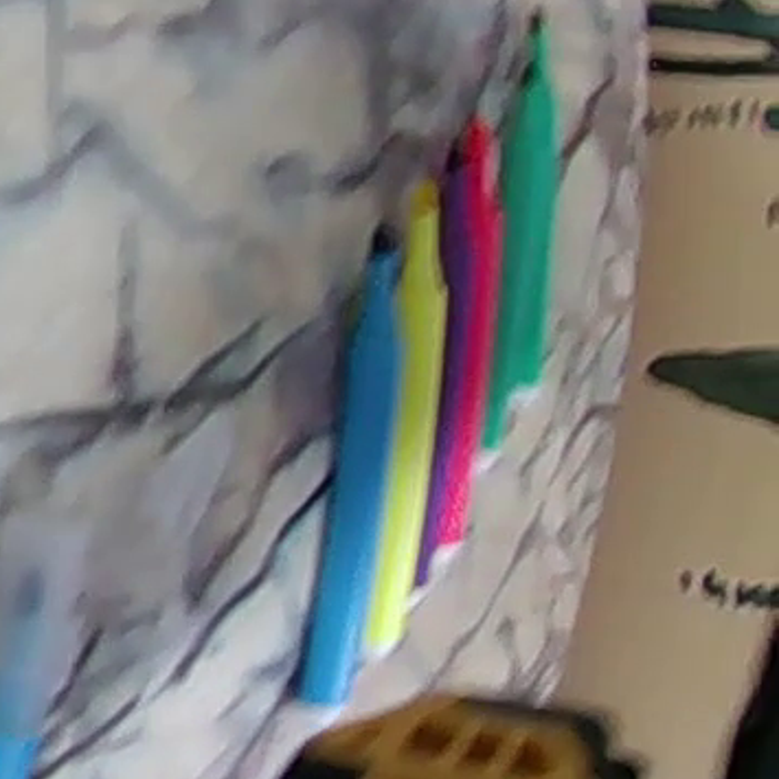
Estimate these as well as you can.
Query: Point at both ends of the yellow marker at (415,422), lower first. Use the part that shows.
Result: (383,655) and (426,187)
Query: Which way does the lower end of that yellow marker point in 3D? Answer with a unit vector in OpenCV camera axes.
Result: [-0.05, 0.97, 0.24]
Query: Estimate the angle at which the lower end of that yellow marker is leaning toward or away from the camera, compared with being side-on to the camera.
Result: 15° away
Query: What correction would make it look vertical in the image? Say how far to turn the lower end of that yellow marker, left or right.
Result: Turn it 5° right
